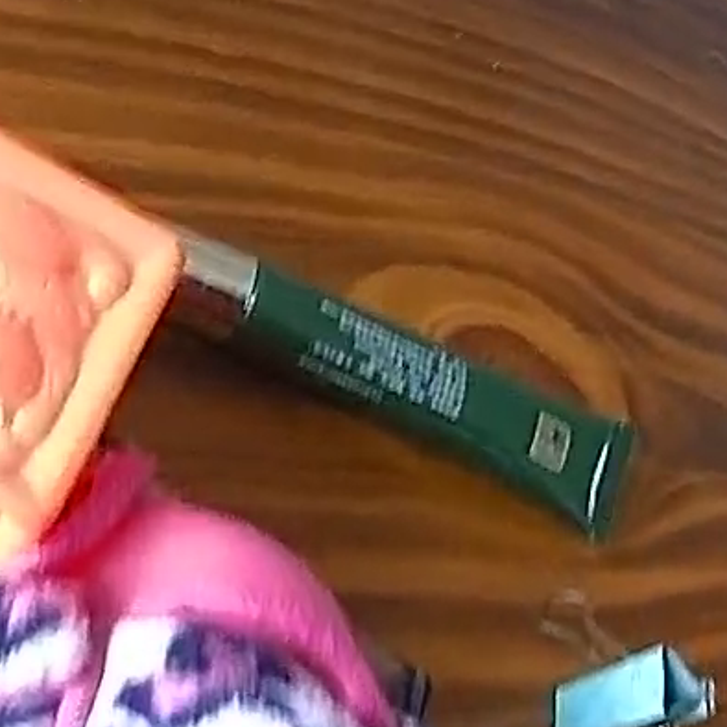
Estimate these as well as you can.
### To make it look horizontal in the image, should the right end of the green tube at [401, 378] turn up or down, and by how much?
Turn it up by 26 degrees.

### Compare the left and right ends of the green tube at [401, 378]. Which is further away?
The right end.

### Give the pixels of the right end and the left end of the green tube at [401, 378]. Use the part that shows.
[627, 495] and [169, 270]

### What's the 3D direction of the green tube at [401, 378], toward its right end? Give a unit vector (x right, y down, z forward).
x=0.83, y=0.39, z=0.41

